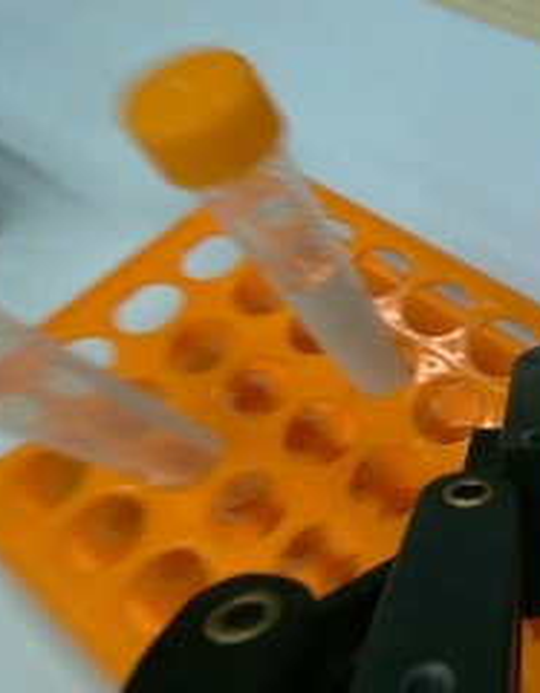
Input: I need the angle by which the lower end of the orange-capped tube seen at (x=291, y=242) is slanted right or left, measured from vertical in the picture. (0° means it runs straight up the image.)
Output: Right by 36°
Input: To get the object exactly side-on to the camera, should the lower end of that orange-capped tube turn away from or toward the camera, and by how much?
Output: Turn it toward the camera by 45°
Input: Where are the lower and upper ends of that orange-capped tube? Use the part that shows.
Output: (x=397, y=388) and (x=162, y=65)
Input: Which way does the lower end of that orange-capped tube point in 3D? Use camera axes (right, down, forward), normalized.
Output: (0.46, 0.50, 0.73)
